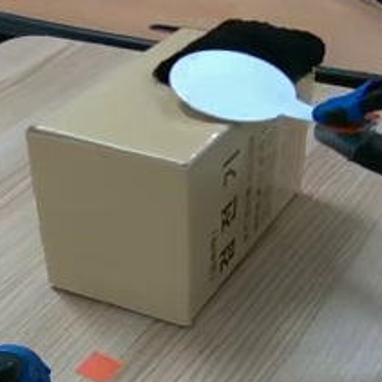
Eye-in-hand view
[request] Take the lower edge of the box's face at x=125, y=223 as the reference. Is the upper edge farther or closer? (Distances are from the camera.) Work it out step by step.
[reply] Normal (right, down, forward): (-0.43, 0.44, -0.79)
Result: closer
